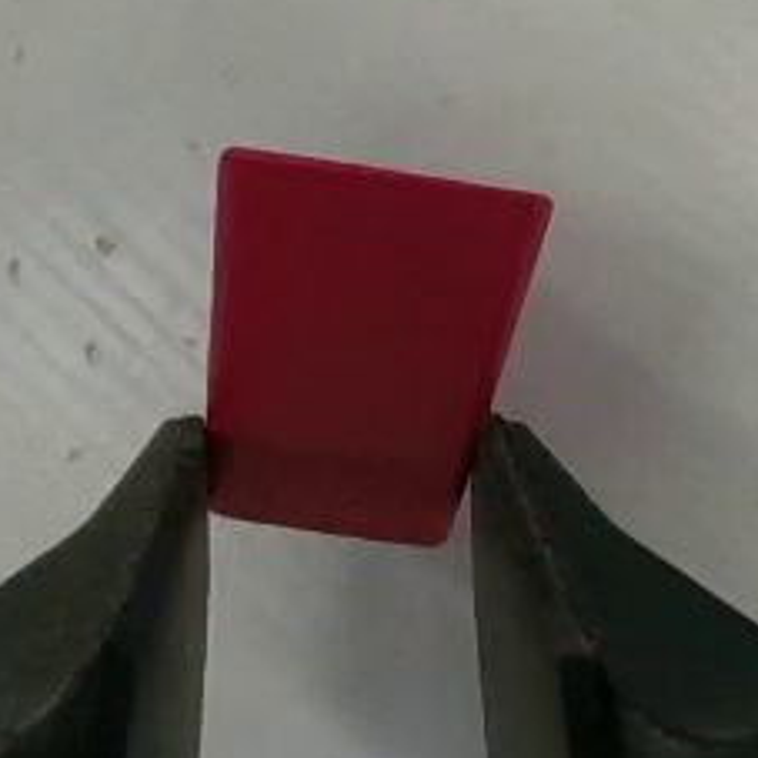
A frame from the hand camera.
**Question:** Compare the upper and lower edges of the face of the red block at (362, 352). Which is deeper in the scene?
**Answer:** The lower edge

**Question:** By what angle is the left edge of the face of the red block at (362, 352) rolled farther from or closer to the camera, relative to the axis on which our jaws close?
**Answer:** 4° farther from the camera

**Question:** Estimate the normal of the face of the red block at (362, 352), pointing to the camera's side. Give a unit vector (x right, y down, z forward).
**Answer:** (-0.06, 0.70, -0.71)

